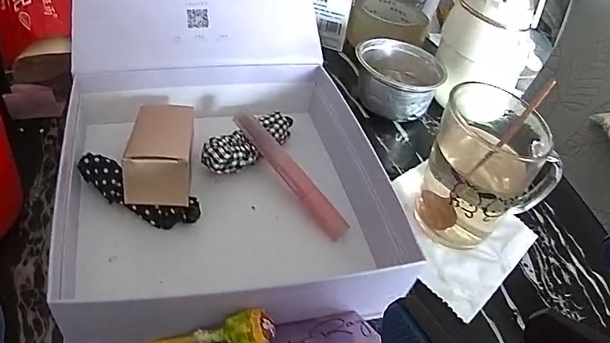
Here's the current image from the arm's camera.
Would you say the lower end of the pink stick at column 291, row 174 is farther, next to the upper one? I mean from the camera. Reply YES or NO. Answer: NO
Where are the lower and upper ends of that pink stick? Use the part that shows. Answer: column 343, row 236 and column 238, row 113
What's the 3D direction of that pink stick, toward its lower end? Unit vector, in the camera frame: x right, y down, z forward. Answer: (0.62, 0.71, -0.32)
